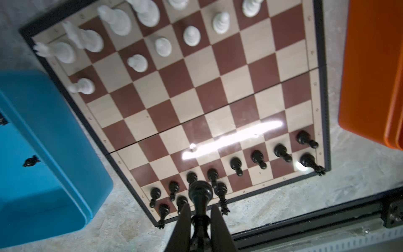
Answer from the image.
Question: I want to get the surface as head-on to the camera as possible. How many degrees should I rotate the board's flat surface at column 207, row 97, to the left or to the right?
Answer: Turn it 4° to the left

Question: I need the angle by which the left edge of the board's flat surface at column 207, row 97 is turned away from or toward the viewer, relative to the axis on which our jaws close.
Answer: 0°

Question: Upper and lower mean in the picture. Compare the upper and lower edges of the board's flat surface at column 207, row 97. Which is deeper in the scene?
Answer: The lower edge

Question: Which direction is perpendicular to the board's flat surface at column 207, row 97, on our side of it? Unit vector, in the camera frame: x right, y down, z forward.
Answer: x=0.04, y=0.34, z=-0.94

